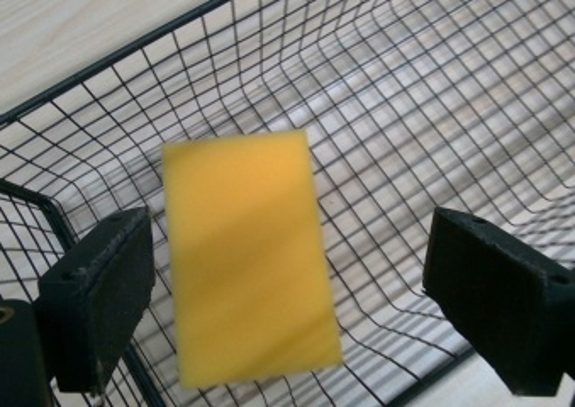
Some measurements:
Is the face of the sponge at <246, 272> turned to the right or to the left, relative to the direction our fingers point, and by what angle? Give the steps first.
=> Normal (right, down, forward): (0.08, -0.20, -0.98)
Fingers: (-0.08, -0.30, 0.95)
Result: 0 deg.
